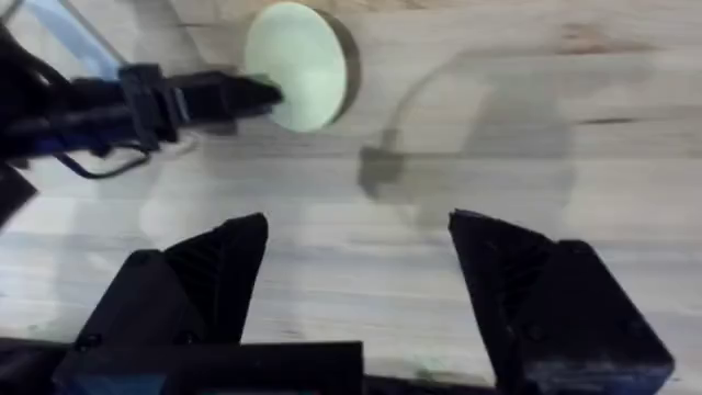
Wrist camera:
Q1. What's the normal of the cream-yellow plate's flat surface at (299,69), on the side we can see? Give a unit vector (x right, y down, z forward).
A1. x=-0.24, y=0.25, z=-0.94

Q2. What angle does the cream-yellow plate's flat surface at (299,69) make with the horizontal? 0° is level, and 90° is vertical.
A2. 3°

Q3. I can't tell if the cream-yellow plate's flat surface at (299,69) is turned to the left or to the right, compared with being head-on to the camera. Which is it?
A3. to the left

